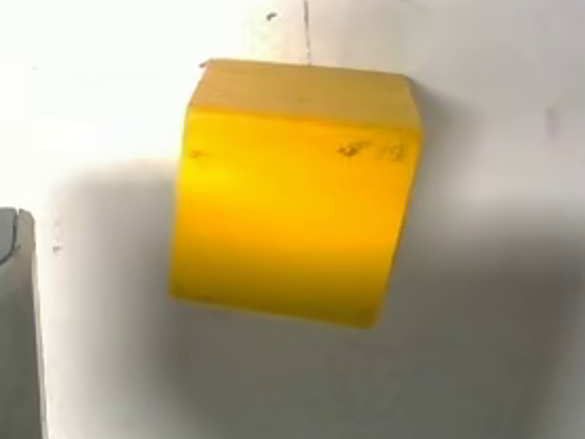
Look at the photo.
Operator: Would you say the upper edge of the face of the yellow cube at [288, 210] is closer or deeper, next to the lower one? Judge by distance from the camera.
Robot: closer
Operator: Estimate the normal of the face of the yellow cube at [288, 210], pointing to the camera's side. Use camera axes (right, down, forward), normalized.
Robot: (-0.02, 0.36, -0.93)
